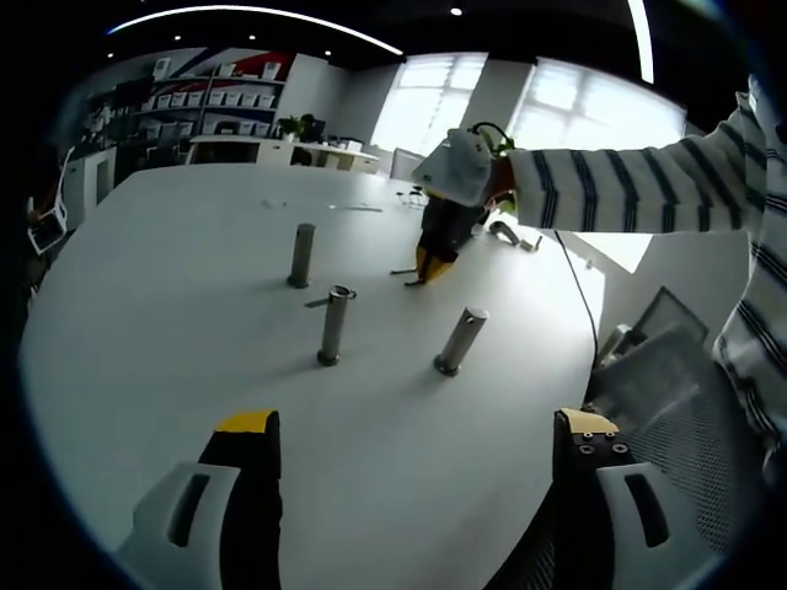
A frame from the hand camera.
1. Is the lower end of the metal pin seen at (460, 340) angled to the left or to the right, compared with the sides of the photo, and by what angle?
to the left by 30 degrees
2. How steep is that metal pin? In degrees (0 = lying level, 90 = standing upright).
89 degrees
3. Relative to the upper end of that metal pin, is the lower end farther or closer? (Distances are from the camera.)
farther
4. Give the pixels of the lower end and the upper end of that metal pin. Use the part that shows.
(441, 372) and (479, 307)
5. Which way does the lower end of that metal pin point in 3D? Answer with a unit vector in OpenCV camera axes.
(-0.27, 0.81, 0.51)
